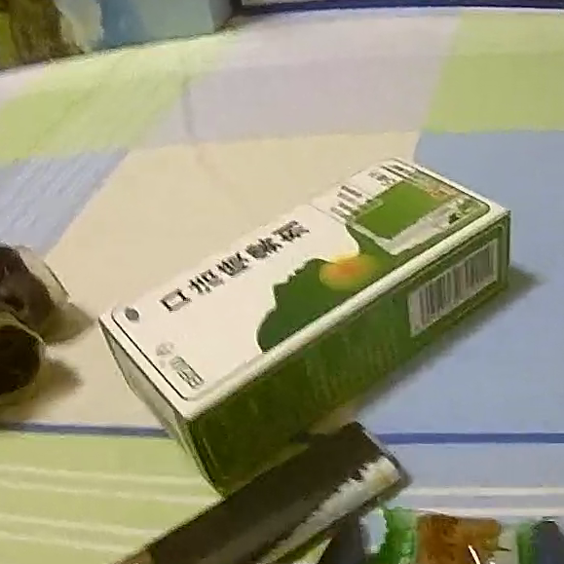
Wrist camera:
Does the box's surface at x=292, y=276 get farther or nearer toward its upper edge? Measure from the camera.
Farther.
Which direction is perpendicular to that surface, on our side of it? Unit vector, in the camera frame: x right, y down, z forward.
[-0.18, -0.76, -0.62]
